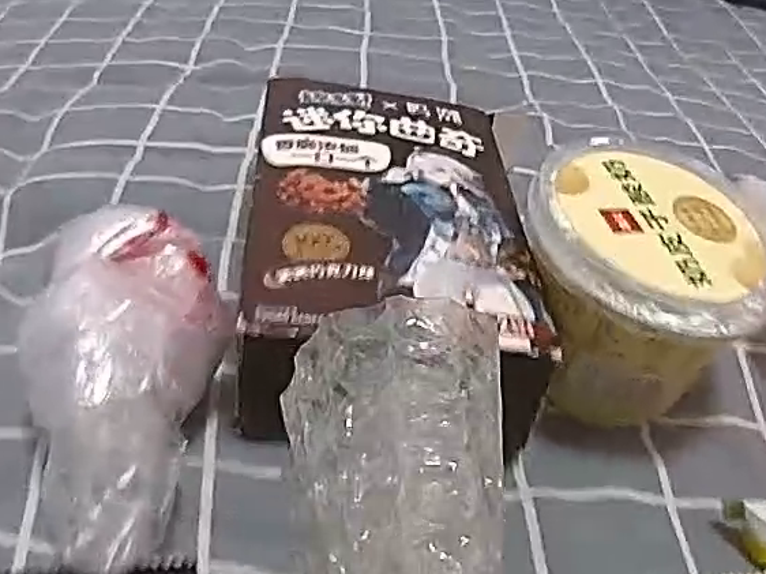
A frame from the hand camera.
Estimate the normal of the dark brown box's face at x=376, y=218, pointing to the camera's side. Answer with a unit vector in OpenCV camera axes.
x=0.17, y=-0.76, z=-0.63

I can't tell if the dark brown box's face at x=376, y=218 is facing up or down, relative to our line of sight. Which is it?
up

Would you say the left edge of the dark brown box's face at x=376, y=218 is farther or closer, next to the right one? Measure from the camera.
closer

